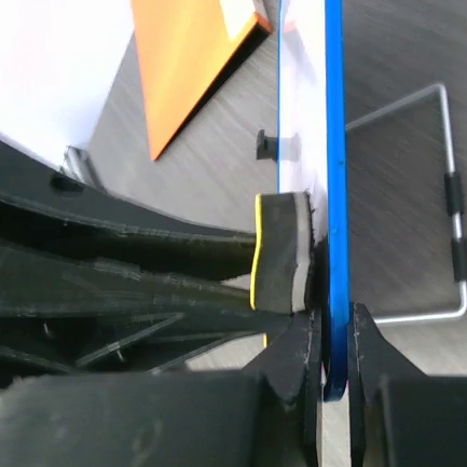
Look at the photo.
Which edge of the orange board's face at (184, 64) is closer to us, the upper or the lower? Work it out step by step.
Normal (right, down, forward): (-0.85, -0.10, -0.52)
Result: lower

